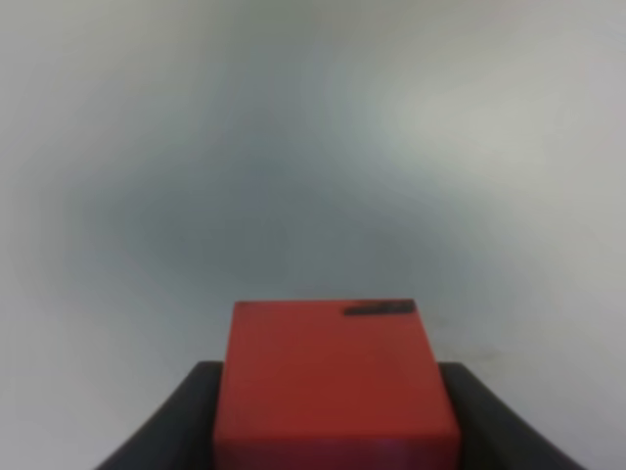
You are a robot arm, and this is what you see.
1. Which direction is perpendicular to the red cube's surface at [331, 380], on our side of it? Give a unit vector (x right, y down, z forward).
[0.01, -0.90, -0.44]
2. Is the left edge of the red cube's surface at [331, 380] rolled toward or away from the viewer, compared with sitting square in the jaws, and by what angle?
toward by 1°
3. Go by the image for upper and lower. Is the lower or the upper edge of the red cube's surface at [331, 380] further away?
upper
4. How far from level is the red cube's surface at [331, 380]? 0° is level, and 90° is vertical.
80°
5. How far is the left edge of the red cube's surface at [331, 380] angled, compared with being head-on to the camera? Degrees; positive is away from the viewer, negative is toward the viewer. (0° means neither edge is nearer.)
-3
